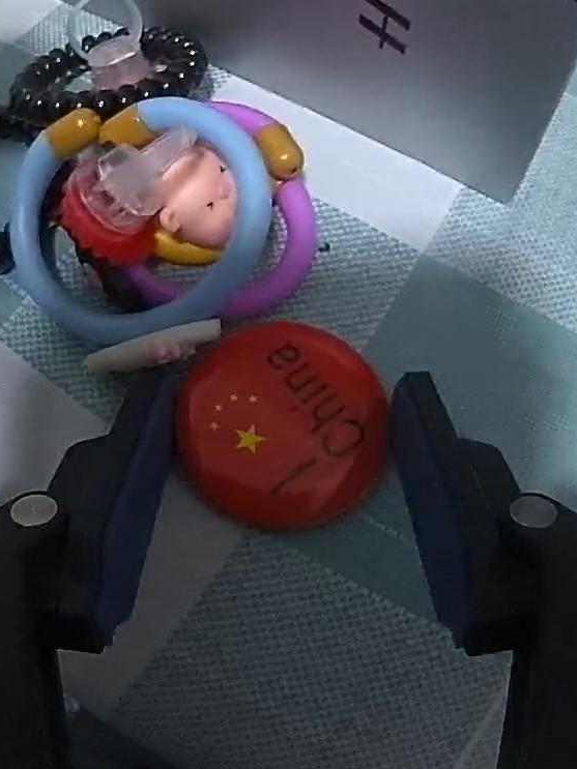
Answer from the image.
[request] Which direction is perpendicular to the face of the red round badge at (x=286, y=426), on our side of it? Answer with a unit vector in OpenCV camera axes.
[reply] x=0.10, y=-0.31, z=-0.94
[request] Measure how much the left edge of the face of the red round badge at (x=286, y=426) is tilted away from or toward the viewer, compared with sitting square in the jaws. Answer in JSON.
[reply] {"direction": "toward", "degrees": 5}
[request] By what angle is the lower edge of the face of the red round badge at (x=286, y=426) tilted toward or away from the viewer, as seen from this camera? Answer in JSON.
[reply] {"direction": "toward", "degrees": 15}
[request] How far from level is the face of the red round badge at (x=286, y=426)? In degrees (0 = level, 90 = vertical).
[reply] 5 degrees
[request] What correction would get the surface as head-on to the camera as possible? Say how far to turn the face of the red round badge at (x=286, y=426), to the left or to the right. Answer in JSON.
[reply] {"turn": "left", "degrees": 6}
